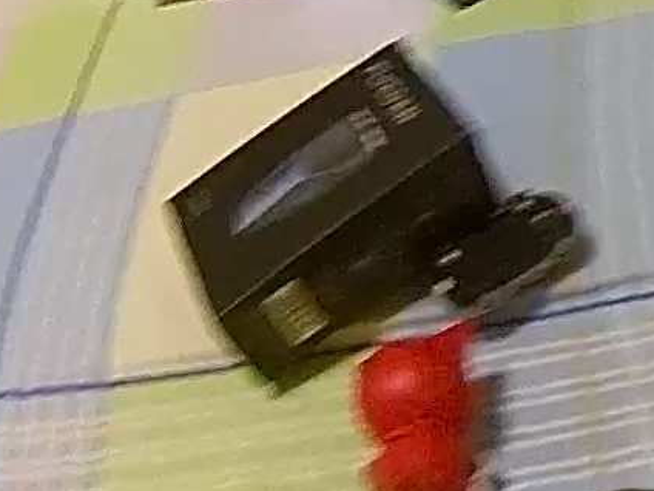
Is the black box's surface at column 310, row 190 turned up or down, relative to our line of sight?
up
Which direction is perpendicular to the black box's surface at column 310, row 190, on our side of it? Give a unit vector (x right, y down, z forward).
x=-0.44, y=-0.58, z=-0.68
